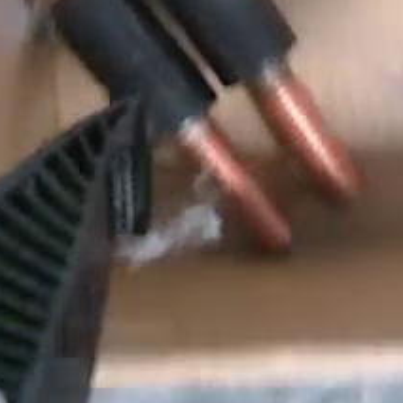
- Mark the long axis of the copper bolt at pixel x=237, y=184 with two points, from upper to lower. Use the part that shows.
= x=189, y=121 and x=287, y=250
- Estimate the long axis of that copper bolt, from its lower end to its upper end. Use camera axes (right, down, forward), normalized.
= (-0.60, -0.75, -0.28)
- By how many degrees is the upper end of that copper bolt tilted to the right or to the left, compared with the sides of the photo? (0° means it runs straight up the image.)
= Left by 37°.
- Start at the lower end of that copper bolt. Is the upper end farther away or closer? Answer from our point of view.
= Closer.
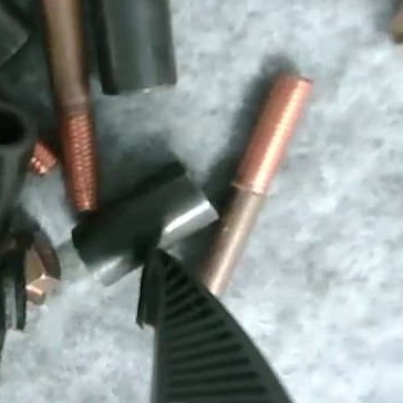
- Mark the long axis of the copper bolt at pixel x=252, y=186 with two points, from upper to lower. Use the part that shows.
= x=296, y=75 and x=210, y=292
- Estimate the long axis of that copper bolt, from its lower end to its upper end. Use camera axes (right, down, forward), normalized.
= (0.33, -0.91, -0.24)
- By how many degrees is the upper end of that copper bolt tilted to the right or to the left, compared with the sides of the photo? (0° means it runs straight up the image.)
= Right by 22°.
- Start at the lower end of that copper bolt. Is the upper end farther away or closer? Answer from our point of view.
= Closer.
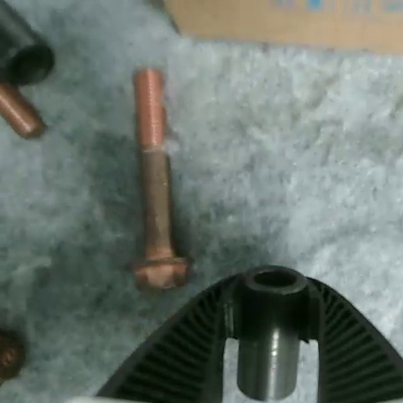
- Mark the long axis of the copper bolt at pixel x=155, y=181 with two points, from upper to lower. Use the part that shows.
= x=146, y=68 and x=164, y=288
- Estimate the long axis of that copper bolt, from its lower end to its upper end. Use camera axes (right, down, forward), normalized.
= (-0.09, -0.98, 0.17)
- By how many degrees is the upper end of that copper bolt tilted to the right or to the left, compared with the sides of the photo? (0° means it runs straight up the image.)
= Left by 5°.
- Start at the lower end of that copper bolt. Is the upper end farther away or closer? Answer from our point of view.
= Farther away.
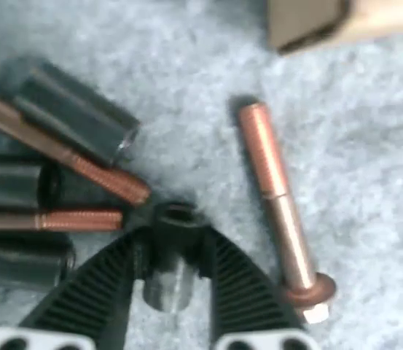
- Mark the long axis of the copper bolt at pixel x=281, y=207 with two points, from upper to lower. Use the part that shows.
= x=250, y=104 and x=316, y=322
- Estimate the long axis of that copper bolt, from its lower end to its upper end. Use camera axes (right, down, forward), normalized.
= (-0.33, -0.91, -0.26)
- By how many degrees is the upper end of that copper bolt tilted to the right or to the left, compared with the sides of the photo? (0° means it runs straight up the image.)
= Left by 17°.
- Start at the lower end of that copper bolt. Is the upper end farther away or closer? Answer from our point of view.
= Closer.
